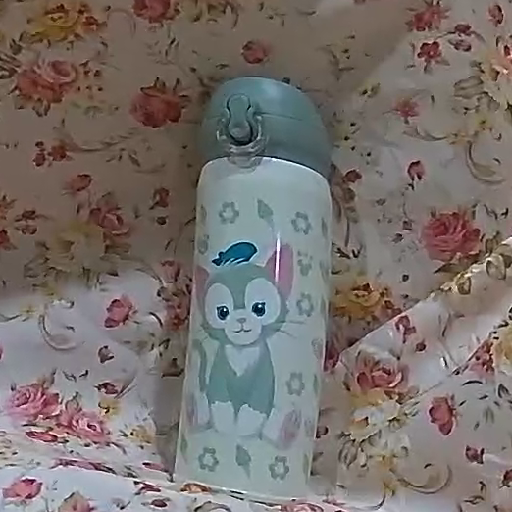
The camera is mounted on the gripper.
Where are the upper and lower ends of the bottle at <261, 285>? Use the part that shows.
<266, 78> and <237, 492>

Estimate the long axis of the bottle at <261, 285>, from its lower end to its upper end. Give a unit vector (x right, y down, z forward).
[0.10, -0.98, 0.19]

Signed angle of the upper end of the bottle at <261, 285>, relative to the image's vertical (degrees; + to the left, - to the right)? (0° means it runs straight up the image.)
-4

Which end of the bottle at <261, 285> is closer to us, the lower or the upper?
Lower.

